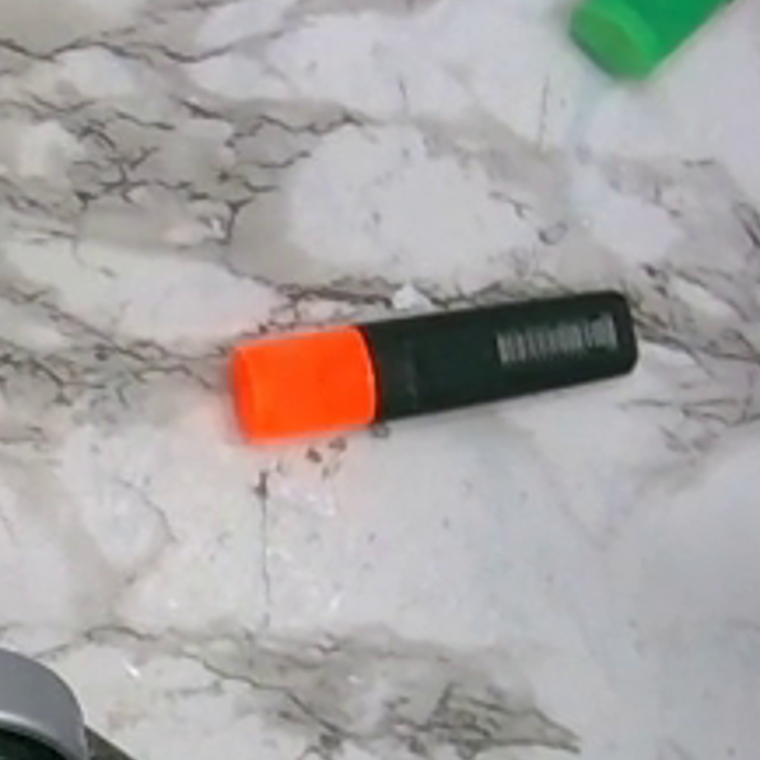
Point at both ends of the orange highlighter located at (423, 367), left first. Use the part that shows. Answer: (235, 397) and (635, 333)
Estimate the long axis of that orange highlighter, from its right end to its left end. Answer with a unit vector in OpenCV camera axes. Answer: [-0.89, 0.13, -0.44]
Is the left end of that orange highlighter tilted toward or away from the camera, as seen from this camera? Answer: Toward
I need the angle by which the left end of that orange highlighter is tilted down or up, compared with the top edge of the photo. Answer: 9° down
